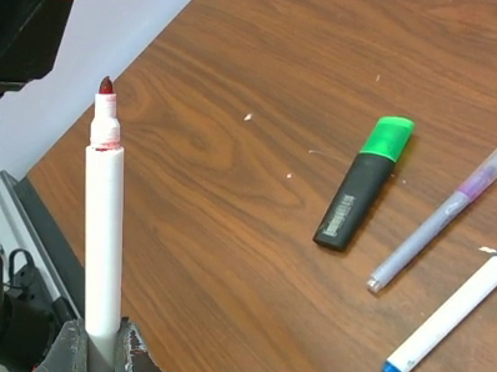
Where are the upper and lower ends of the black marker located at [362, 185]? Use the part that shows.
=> [400, 117] and [327, 248]
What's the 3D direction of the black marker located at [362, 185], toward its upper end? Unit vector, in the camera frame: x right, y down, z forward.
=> x=0.46, y=-0.84, z=0.30
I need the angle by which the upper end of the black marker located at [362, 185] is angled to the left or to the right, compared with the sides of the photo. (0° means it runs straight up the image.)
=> right by 29 degrees
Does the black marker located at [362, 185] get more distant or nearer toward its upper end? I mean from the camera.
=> more distant
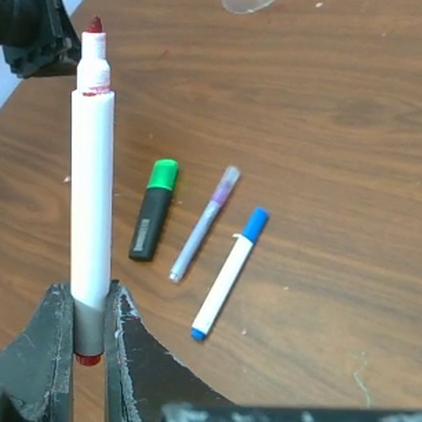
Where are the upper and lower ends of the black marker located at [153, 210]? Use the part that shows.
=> [168, 158] and [139, 261]
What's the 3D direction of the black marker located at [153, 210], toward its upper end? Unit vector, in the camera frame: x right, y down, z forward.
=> x=0.21, y=-0.88, z=0.43
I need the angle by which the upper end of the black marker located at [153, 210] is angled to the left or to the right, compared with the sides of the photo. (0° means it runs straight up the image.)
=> right by 16 degrees
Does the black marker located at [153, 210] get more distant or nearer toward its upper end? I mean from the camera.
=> more distant
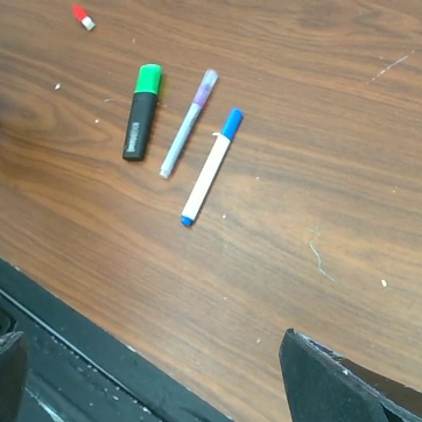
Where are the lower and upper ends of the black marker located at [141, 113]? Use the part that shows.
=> [133, 161] and [150, 63]
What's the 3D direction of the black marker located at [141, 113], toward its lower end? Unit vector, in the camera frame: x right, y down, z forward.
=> x=-0.14, y=0.96, z=-0.26
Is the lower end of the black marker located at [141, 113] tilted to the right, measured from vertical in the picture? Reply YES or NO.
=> NO
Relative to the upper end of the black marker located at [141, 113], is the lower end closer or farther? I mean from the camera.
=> closer
